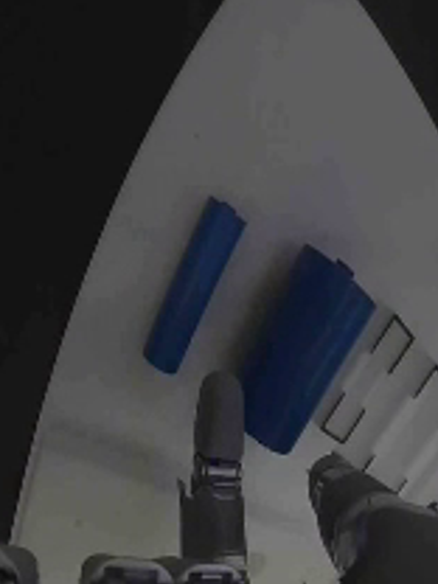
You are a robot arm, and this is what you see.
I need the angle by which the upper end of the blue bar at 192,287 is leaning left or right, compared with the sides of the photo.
24 degrees right.

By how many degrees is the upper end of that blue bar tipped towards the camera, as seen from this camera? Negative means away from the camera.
7

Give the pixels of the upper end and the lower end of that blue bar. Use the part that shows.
230,207 and 157,368

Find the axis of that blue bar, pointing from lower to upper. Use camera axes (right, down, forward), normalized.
x=0.50, y=-0.86, z=-0.09

